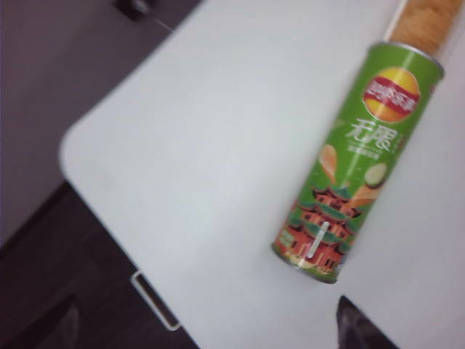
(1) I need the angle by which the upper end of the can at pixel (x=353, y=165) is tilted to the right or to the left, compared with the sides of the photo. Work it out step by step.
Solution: Ends: upper (x=410, y=46); lower (x=302, y=271)
Result: Right by 26°.
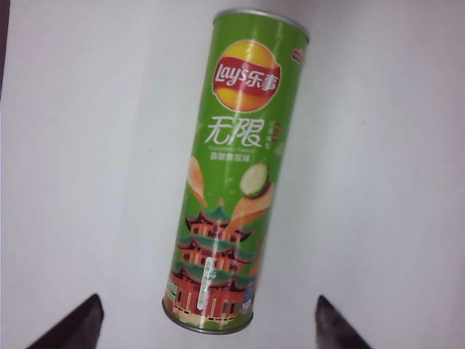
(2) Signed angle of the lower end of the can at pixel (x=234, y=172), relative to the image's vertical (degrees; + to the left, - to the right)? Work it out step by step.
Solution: Ends: lower (x=203, y=333); upper (x=265, y=11)
Result: 11
